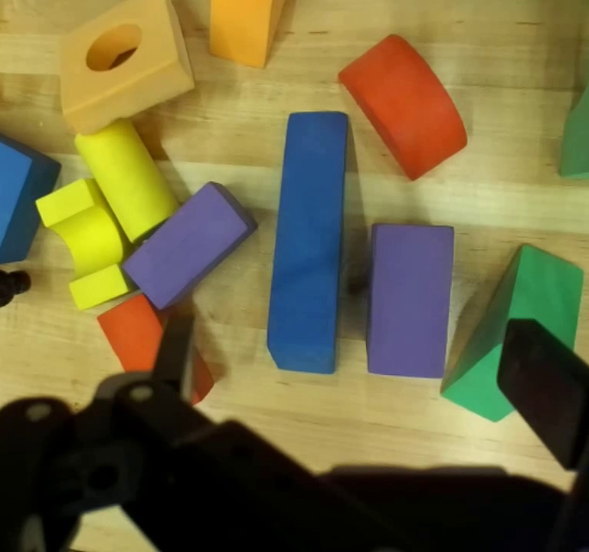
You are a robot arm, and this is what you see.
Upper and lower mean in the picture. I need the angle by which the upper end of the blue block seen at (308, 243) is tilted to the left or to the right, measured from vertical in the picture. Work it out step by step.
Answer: Ends: upper (319, 111); lower (297, 371)
Result: To the right by 5°
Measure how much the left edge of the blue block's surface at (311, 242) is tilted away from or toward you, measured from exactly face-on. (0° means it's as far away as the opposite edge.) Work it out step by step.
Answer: Normal (right, down, forward): x=-0.08, y=-0.33, z=-0.94
Result: Away from me by 3°
